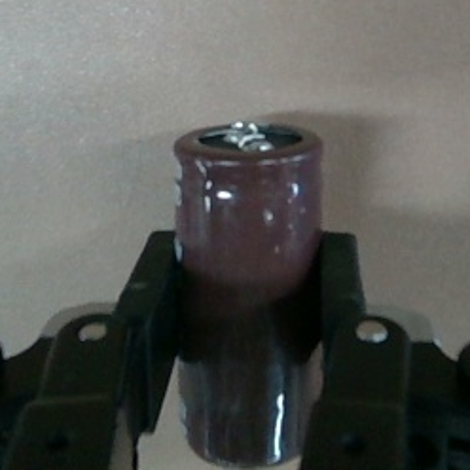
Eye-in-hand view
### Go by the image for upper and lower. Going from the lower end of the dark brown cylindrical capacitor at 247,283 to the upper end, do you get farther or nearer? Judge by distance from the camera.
nearer

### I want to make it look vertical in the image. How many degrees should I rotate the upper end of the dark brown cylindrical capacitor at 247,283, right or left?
0°

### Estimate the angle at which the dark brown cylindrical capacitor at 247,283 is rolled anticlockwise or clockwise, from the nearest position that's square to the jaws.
2° clockwise

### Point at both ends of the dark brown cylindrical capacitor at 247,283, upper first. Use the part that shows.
248,124 and 247,465

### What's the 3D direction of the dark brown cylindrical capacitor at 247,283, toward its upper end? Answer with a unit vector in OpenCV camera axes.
(-0.01, -0.94, -0.33)

